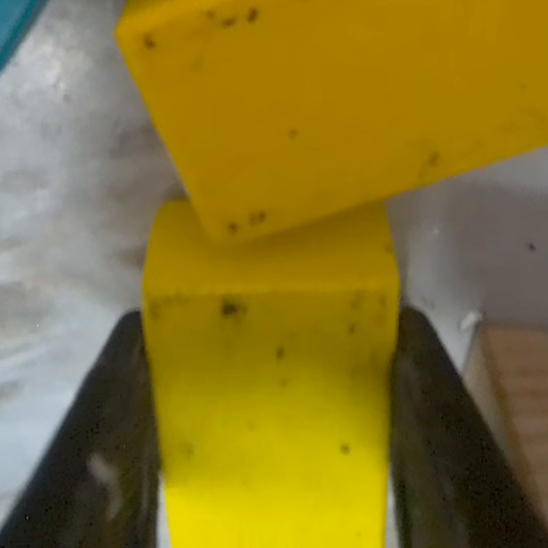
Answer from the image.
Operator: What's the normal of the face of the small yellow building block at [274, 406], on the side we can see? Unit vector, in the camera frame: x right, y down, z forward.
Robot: [-0.02, 0.66, -0.75]
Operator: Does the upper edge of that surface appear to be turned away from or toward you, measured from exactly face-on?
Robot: Toward
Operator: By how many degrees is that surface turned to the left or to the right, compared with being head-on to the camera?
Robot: 1° left
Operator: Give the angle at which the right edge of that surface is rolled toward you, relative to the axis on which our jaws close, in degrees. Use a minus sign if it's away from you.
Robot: 1
